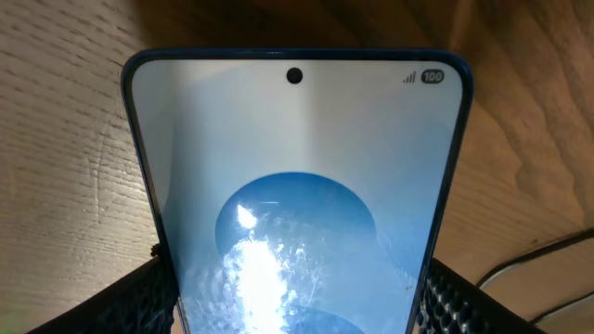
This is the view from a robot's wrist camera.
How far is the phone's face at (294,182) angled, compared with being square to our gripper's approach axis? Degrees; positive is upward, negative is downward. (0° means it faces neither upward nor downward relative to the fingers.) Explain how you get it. Normal (right, down, forward): x=-0.02, y=0.44, z=-0.90
Fingers: x=0.01, y=-0.44, z=0.90
Result: 0
